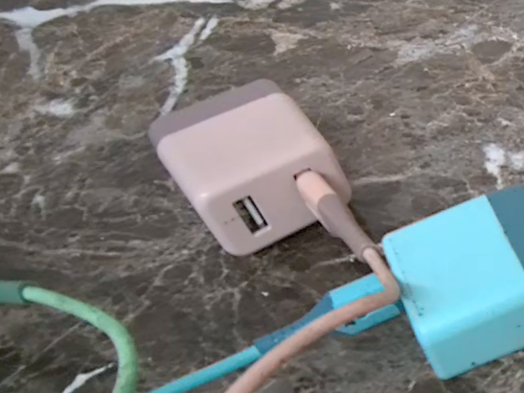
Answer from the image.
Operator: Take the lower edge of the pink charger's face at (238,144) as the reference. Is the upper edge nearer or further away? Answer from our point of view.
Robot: Further away.
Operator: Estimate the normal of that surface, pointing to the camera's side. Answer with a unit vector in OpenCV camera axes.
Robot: x=-0.36, y=-0.70, z=-0.62
